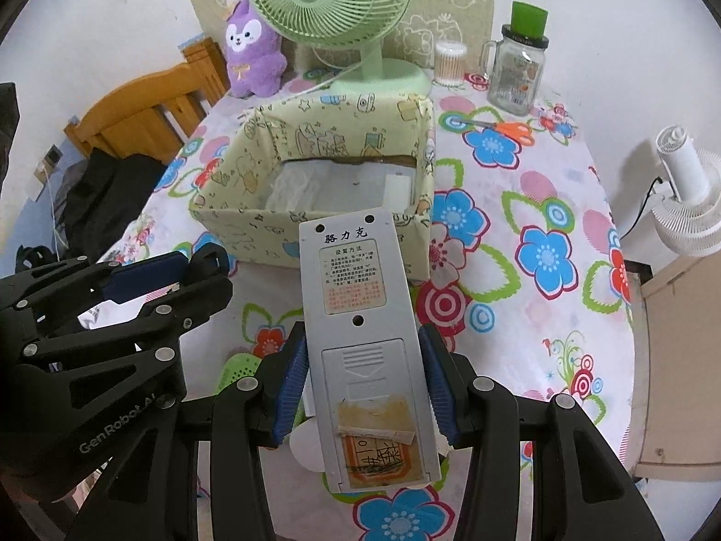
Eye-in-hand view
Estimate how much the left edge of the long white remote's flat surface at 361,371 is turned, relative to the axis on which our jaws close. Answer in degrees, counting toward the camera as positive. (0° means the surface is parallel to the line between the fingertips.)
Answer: -5
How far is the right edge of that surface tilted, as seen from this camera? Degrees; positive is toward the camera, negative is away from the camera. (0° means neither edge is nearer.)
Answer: 5
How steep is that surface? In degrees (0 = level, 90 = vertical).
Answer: 3 deg
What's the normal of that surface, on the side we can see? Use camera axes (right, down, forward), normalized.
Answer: x=-0.09, y=-0.38, z=-0.92
